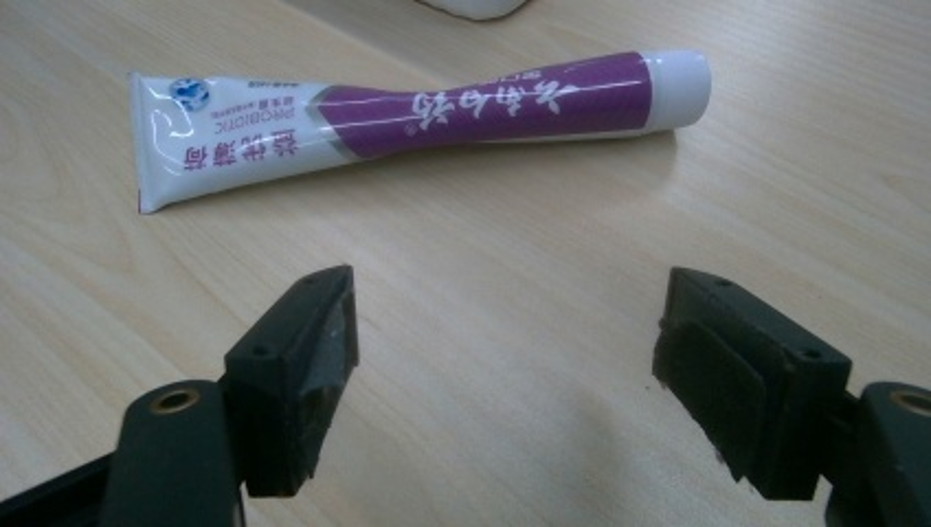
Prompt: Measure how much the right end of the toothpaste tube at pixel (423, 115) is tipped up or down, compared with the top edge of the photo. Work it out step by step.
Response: Ends: right (710, 83); left (120, 151)
Result: Up by 7°

